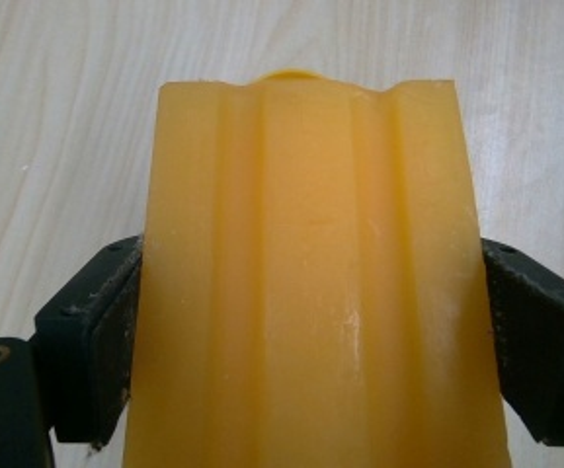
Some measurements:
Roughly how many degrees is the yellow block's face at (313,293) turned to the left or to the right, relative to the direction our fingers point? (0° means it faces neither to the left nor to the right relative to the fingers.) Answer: 1° to the left
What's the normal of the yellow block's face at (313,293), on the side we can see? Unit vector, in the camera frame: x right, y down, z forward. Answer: x=0.02, y=-0.24, z=-0.97
